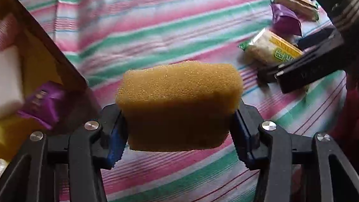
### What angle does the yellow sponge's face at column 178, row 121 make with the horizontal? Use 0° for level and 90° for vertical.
67°

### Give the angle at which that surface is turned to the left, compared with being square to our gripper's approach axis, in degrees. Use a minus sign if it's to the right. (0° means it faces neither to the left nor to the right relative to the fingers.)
-2

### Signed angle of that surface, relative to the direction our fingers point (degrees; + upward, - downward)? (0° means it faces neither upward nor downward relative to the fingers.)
-7

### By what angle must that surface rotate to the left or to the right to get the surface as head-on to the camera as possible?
Turn it 3° to the left

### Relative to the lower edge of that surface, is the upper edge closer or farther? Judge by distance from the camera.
Closer

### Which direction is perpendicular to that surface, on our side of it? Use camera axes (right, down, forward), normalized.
x=0.04, y=0.67, z=-0.74

